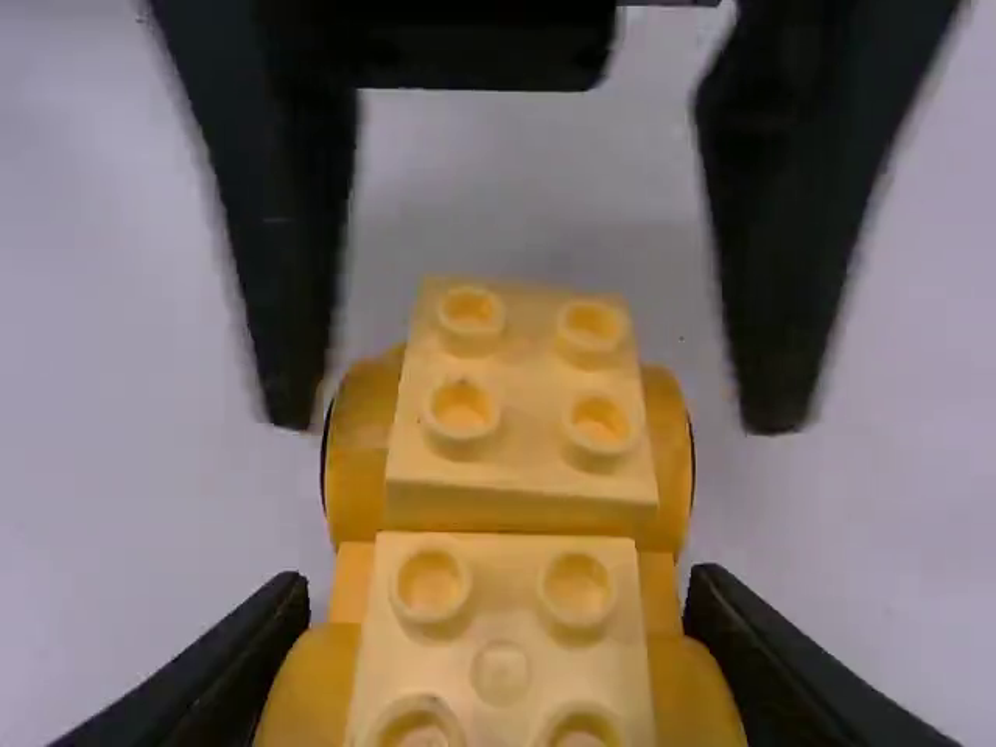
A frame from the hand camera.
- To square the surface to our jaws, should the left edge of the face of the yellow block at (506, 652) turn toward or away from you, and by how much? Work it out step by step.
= Normal (right, down, forward): x=0.04, y=-0.63, z=-0.78
Line between the fingertips: x=1.00, y=-0.01, z=-0.01
Result: Turn it 3 deg away from me
